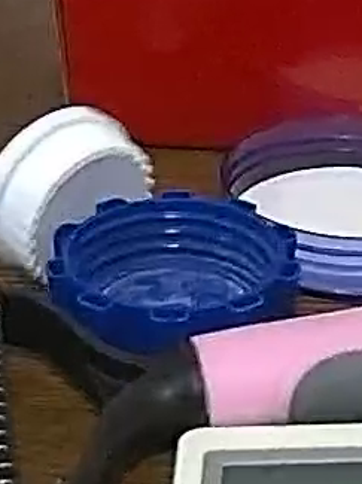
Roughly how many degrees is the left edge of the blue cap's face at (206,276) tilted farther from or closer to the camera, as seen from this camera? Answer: 1 deg farther
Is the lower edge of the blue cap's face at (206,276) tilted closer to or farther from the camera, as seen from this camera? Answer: closer
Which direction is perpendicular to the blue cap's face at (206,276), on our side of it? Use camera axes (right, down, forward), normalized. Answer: [-0.03, -0.78, -0.62]
